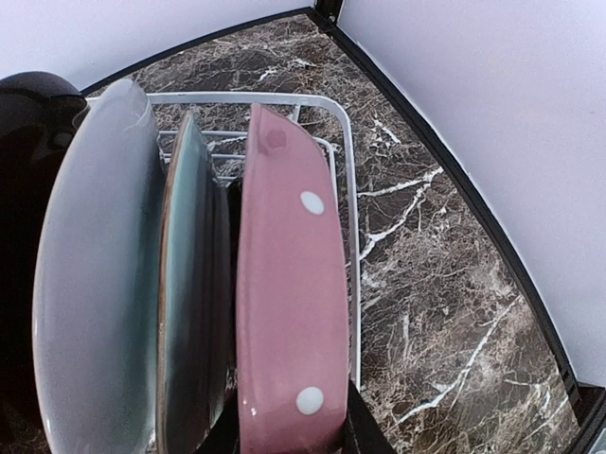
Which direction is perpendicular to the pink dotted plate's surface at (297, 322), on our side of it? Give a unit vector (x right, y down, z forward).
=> (0.40, -0.36, -0.84)
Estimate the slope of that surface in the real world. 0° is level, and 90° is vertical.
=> 16°
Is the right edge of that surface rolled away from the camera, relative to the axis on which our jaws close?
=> yes
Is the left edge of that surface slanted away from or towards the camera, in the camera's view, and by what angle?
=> 23° towards
